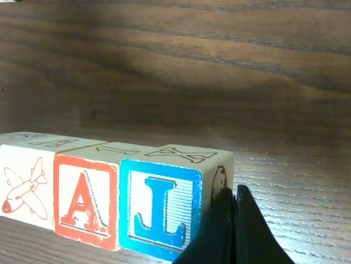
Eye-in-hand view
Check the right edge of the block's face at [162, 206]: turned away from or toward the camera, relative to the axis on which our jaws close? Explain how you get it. Normal (right, down, forward): [-0.47, 0.08, -0.88]
Line between the fingertips: [0.98, 0.01, -0.18]
Result: toward the camera
